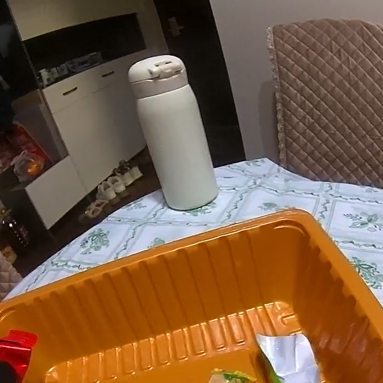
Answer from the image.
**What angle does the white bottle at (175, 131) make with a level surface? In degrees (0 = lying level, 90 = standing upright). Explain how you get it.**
Ends: upper (156, 56); lower (194, 208)
Axis, lower to upper (right, down, forward): [-0.20, -0.87, -0.45]
Up: [-0.24, -0.86, -0.44]
Result: 88°.

